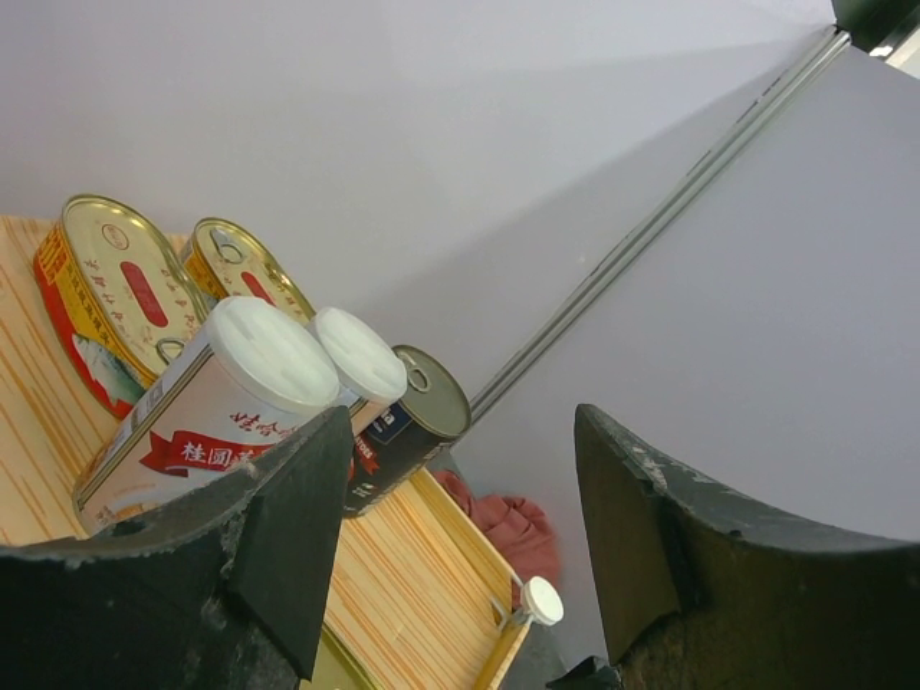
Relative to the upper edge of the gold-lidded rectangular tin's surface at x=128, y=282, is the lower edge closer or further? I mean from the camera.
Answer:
closer
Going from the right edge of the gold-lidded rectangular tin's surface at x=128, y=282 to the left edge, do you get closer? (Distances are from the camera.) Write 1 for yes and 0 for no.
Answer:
1
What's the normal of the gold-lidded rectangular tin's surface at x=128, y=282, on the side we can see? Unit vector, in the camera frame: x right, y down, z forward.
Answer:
x=0.74, y=-0.59, z=-0.32
